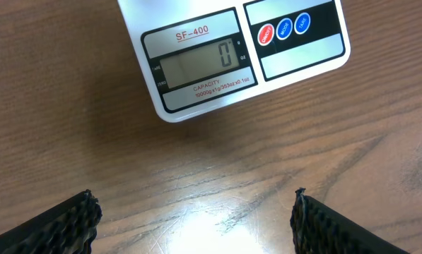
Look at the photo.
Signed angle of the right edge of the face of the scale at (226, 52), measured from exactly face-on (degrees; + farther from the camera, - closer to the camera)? 15
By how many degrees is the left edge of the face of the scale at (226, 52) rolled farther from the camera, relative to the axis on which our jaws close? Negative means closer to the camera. -8
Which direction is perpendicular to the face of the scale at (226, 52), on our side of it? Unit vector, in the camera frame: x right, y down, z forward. x=0.19, y=0.08, z=-0.98
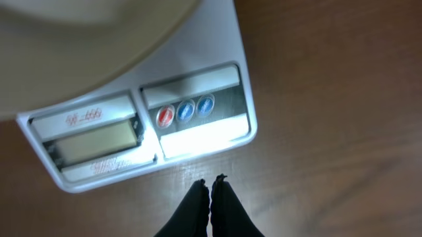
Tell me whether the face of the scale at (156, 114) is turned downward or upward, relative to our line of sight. downward
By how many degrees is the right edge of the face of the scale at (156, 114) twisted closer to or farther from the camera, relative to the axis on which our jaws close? 8° farther from the camera
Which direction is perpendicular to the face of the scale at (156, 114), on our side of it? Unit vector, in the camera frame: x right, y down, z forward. x=0.14, y=0.32, z=-0.94
